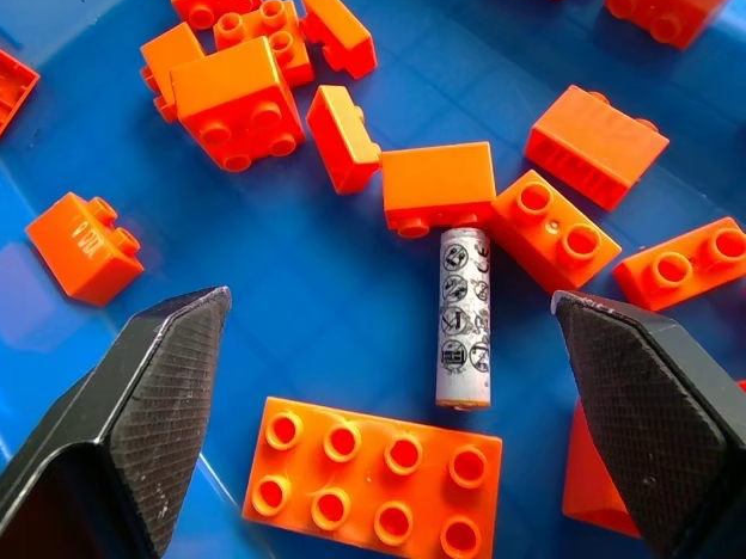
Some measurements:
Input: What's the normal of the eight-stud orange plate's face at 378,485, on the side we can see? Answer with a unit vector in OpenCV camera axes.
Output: (-0.14, -0.28, -0.95)
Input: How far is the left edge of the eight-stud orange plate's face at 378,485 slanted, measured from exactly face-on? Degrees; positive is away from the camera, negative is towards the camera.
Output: 8
